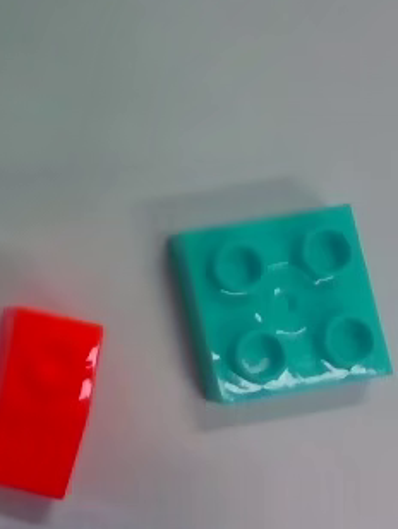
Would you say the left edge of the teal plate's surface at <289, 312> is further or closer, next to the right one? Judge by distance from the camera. Closer
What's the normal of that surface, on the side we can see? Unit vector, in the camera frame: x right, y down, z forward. x=0.26, y=-0.04, z=-0.96
